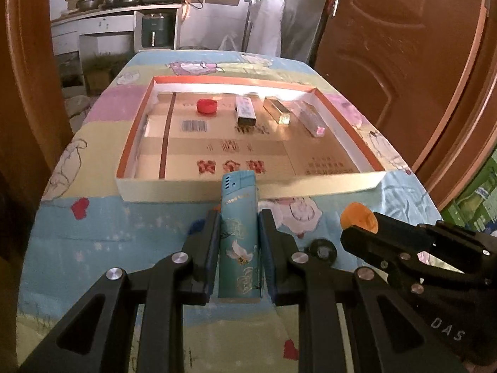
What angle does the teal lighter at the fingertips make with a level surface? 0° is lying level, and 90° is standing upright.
10°.
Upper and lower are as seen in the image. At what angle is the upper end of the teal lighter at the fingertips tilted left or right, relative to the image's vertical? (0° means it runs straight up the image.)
0°.
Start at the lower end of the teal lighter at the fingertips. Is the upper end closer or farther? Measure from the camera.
Farther.
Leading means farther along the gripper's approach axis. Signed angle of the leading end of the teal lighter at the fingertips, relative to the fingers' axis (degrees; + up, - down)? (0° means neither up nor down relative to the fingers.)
39
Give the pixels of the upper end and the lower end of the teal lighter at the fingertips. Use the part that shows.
238,171 and 239,298
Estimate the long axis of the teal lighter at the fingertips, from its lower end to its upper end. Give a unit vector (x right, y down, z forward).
(-0.03, -0.87, 0.48)
